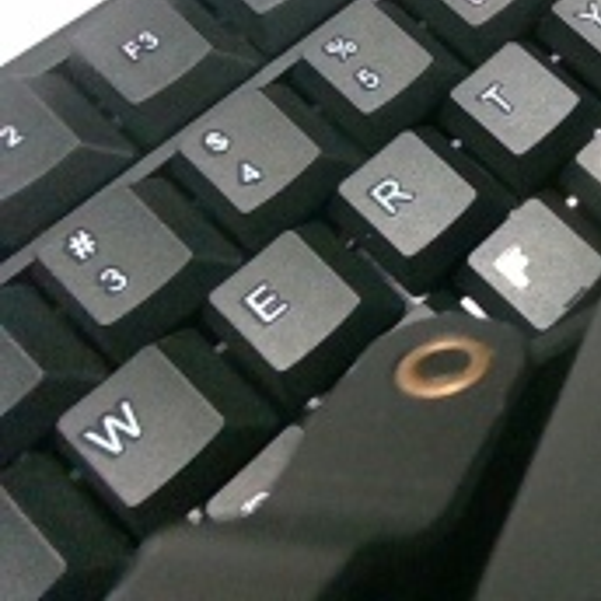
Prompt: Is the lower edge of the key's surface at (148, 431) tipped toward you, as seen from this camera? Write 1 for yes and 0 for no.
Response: 1

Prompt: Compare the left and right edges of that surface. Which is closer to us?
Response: The right edge

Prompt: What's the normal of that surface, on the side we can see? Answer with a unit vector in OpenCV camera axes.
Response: (-0.36, -0.25, -0.90)

